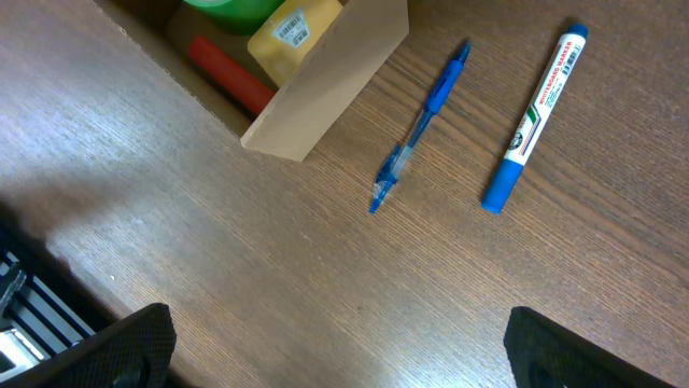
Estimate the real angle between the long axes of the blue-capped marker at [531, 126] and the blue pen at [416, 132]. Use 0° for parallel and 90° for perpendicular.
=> 8 degrees.
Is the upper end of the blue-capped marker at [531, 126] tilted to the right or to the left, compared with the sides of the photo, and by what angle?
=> 27 degrees right.
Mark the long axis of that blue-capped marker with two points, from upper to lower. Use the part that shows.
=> [582, 24] and [489, 210]
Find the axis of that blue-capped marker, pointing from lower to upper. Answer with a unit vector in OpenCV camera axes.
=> (0.41, -0.91, -0.11)
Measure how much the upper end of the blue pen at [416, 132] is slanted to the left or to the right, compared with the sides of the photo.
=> 32 degrees right.
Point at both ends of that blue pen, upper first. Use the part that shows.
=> [471, 44] and [367, 210]
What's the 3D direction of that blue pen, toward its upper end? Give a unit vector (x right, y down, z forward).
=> (0.51, -0.84, -0.17)
